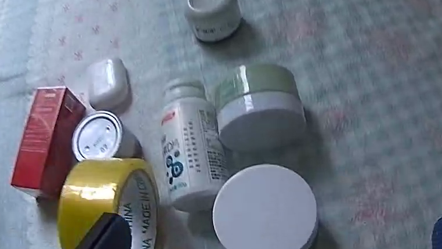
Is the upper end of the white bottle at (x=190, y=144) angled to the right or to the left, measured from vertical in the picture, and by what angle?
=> Left by 6°.
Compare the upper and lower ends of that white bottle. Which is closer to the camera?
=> Lower.
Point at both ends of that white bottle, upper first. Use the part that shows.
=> (x=184, y=77) and (x=197, y=211)
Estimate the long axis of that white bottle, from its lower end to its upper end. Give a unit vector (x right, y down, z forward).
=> [-0.12, -0.86, 0.49]
